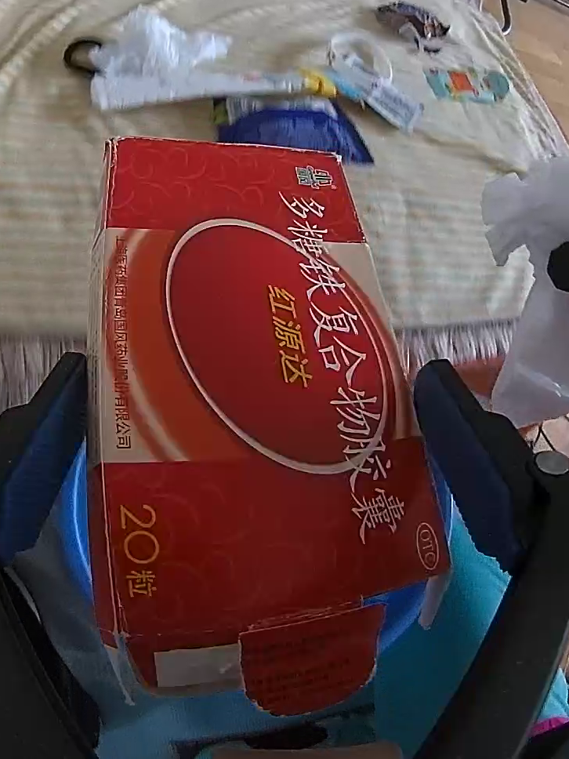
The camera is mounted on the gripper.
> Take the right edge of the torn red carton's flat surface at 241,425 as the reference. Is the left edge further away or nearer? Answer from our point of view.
nearer
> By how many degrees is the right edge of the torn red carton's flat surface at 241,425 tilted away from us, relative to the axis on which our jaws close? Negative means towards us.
13
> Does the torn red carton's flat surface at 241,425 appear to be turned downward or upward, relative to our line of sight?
upward
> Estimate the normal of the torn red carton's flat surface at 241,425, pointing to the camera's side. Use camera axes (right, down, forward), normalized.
[0.30, -0.36, -0.88]
